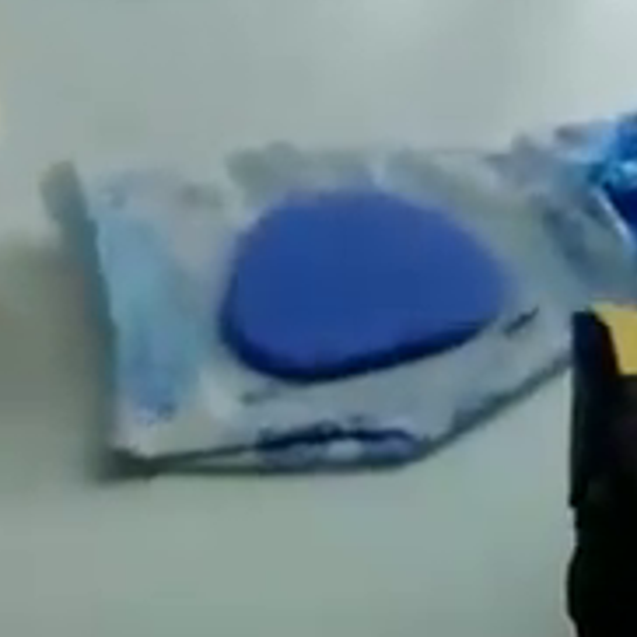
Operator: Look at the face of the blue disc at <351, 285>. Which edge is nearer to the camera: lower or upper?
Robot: lower
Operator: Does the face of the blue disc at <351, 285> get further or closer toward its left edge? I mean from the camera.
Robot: closer
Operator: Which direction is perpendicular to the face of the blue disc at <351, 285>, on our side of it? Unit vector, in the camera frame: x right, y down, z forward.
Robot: x=0.29, y=-0.53, z=-0.80
